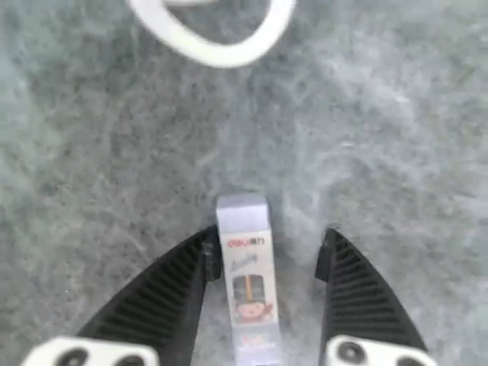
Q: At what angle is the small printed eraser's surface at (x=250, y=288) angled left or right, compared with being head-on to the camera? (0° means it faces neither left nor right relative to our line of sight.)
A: Right by 2 degrees.
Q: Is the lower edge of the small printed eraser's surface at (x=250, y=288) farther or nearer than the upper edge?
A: Farther.
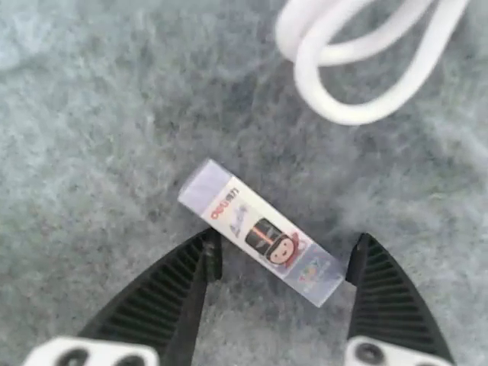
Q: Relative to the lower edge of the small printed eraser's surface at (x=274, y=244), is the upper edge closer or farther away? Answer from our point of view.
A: Closer.
